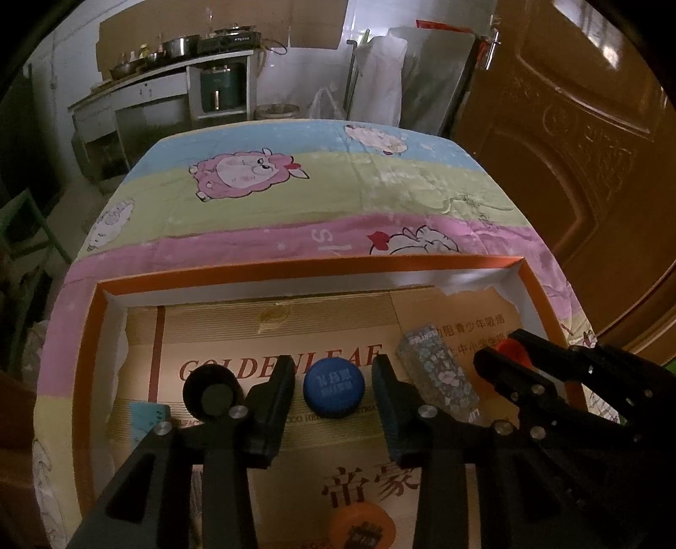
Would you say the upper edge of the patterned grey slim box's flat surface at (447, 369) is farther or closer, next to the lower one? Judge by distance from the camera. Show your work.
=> Normal (right, down, forward): x=0.04, y=-0.65, z=-0.76
Result: farther
